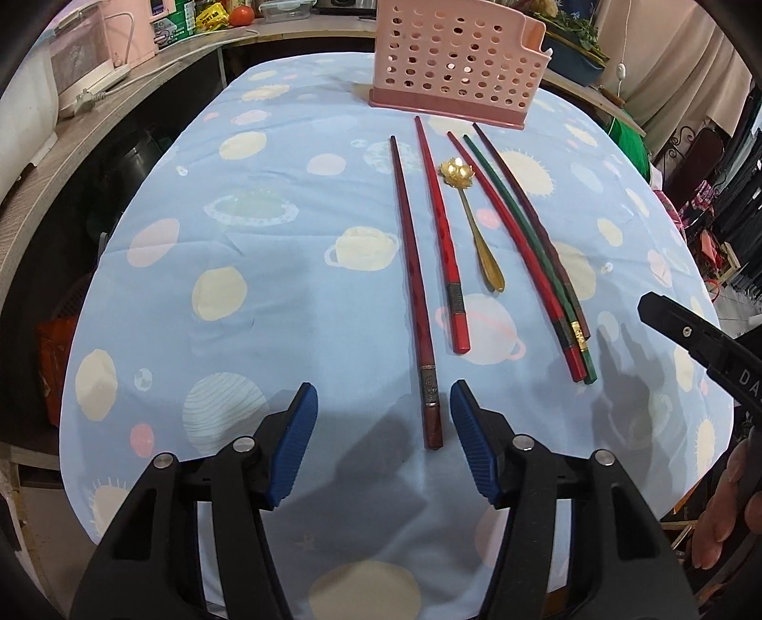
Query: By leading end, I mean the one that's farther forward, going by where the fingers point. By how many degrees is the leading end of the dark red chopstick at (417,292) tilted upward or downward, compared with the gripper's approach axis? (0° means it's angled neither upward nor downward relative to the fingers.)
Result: upward by 49 deg
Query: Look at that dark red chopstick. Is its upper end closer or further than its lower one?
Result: further
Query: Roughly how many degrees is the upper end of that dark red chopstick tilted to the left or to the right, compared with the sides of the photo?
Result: to the left by 8 deg
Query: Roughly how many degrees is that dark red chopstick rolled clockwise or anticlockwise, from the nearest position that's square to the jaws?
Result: anticlockwise by 5 deg
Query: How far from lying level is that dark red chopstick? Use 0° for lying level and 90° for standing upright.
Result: 0 deg
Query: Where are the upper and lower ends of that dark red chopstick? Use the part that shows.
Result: (391,136) and (435,449)
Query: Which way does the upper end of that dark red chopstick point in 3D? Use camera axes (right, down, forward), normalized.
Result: (-0.06, -0.90, 0.43)
